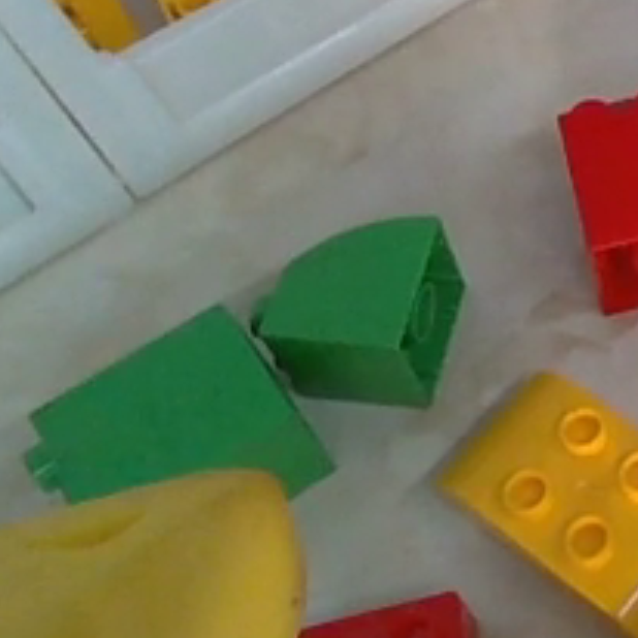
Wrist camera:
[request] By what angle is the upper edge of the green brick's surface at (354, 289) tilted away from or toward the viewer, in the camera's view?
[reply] 30° away from the viewer
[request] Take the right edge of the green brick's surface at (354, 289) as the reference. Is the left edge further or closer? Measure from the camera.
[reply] further
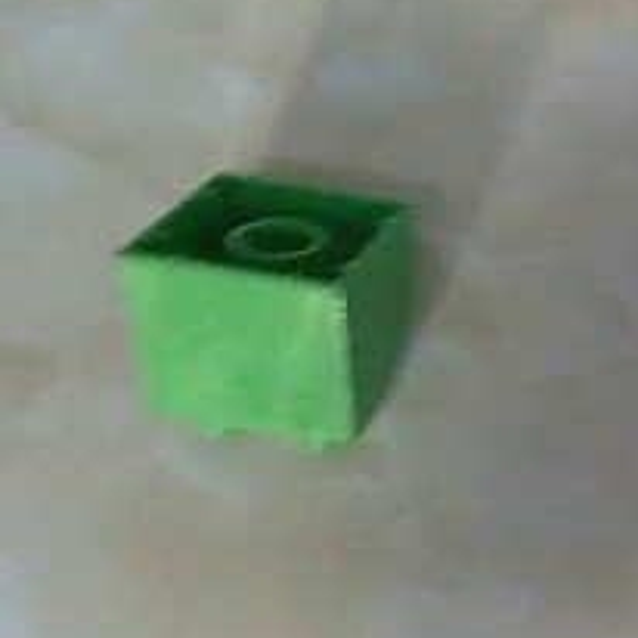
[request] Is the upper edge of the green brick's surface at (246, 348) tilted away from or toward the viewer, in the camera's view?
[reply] toward the viewer
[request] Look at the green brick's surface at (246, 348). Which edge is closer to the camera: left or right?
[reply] the right edge
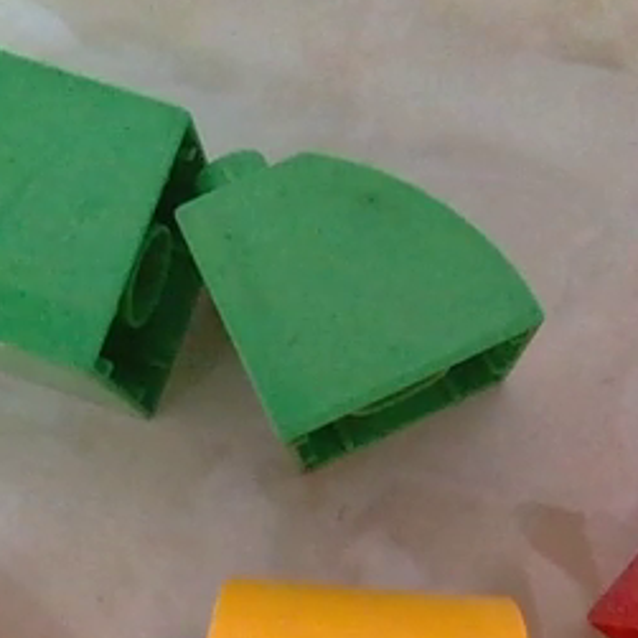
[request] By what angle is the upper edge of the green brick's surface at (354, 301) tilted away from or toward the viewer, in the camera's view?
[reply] 17° away from the viewer
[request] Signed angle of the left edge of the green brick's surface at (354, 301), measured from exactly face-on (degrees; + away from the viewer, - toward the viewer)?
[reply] 0
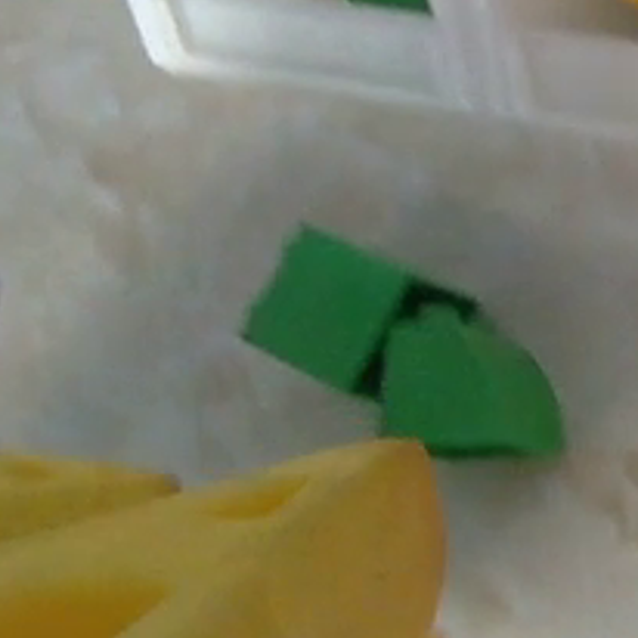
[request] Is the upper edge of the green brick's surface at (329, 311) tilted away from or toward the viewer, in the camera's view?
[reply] away from the viewer
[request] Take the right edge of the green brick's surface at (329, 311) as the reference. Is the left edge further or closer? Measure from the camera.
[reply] further
